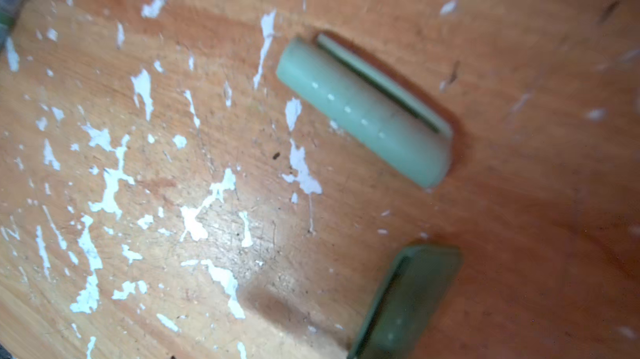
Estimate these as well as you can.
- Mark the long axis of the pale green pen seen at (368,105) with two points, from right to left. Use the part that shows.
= (452,170) and (287,44)
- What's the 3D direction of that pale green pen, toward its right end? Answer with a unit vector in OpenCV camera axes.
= x=0.77, y=0.63, z=-0.09
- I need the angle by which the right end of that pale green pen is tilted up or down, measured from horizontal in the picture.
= down by 37 degrees
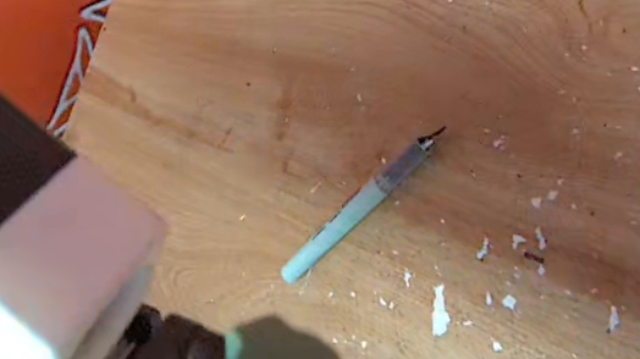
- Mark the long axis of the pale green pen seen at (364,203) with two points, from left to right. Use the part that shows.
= (283,279) and (443,129)
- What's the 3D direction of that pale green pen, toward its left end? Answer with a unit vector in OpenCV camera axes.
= x=-0.64, y=0.57, z=0.51
